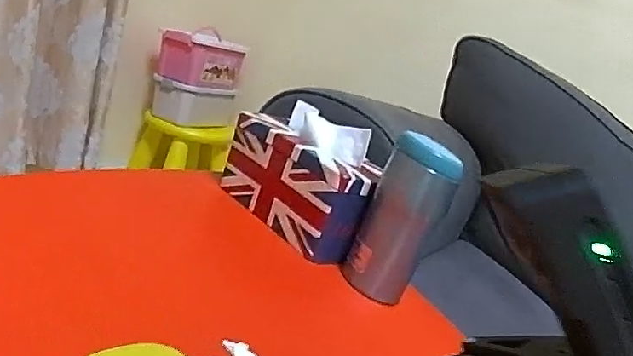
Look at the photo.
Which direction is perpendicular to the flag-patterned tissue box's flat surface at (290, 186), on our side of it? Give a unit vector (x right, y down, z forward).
(-0.68, -0.05, -0.73)

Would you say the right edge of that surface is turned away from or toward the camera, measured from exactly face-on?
Toward the camera.

